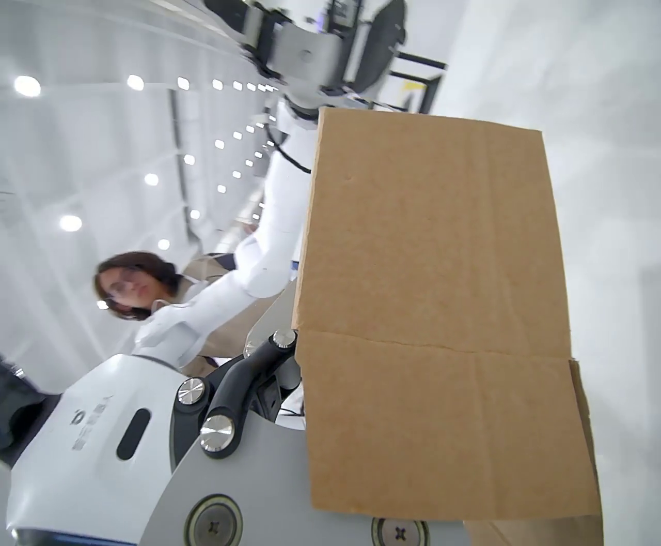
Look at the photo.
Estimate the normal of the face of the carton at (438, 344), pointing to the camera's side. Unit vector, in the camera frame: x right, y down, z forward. x=-0.01, y=-0.32, z=-0.95
